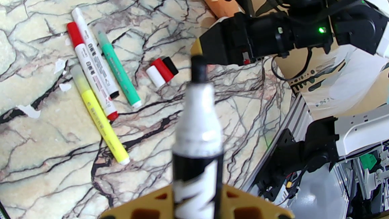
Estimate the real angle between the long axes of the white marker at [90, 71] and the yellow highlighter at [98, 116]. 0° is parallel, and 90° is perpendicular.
1°
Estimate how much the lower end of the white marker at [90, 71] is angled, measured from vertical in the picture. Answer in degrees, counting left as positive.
-25
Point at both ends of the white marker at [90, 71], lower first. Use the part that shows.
[115, 119] and [70, 22]
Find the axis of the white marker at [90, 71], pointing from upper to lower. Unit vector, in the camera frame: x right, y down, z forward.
(0.52, 0.85, 0.03)
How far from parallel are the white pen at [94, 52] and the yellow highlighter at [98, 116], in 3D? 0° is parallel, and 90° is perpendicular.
1°
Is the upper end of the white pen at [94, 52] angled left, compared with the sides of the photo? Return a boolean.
True
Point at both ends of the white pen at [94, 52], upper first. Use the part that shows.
[75, 8] and [117, 96]
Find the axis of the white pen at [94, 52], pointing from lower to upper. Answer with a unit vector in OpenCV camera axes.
(-0.52, -0.85, -0.04)
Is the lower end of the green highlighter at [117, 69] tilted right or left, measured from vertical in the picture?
Right
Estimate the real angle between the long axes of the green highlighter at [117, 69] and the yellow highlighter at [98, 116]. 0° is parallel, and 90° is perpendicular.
1°
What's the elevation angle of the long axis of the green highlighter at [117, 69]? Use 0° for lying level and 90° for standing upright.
0°
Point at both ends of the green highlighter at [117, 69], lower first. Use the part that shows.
[138, 107] and [98, 30]
